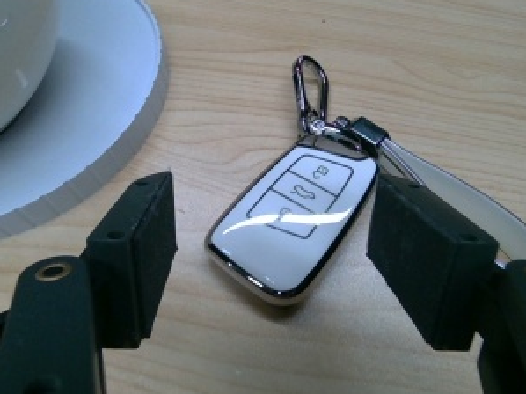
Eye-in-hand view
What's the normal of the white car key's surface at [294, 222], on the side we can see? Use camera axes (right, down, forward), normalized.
[-0.03, -0.45, -0.89]
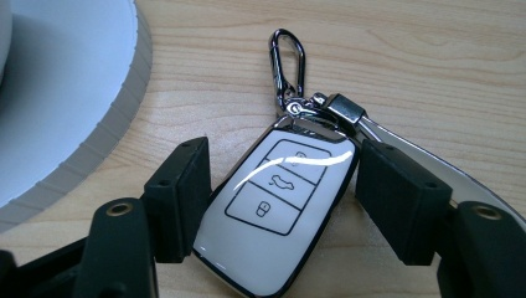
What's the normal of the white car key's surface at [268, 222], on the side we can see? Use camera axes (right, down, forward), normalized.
[-0.06, -0.36, -0.93]
